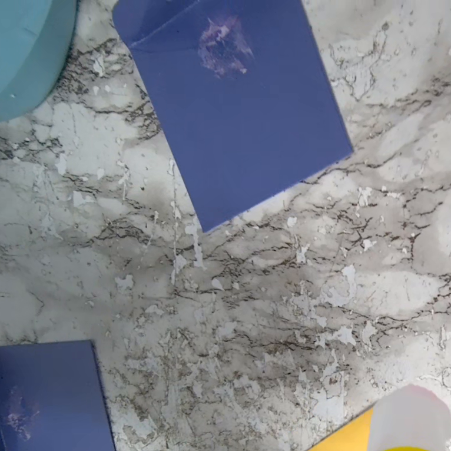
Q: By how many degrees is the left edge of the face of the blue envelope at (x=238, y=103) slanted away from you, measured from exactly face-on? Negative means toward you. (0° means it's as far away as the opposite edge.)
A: 32
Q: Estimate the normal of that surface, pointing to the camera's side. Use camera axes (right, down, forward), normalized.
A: x=-0.56, y=-0.06, z=-0.83
